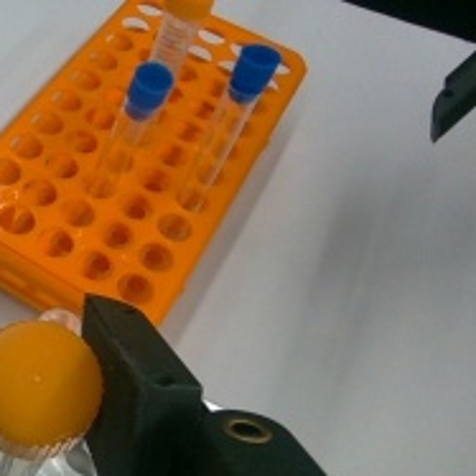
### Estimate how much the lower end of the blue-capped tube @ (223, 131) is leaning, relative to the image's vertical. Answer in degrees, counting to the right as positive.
-27

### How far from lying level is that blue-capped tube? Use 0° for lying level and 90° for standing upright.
86 deg.

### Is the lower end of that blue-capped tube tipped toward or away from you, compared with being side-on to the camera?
Away.

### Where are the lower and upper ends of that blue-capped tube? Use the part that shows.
(184, 207) and (267, 46)

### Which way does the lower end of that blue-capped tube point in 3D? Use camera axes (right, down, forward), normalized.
[-0.37, 0.60, 0.71]

